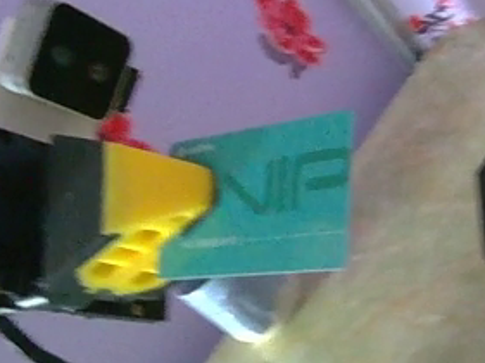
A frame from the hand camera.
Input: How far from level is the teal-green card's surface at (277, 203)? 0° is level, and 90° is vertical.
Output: 33°
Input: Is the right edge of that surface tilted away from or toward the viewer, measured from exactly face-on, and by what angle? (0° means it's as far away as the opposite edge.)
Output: 40° toward
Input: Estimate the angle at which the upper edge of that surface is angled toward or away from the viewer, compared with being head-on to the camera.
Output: 17° away
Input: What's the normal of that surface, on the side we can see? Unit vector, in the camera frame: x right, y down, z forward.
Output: [-0.66, -0.25, -0.71]
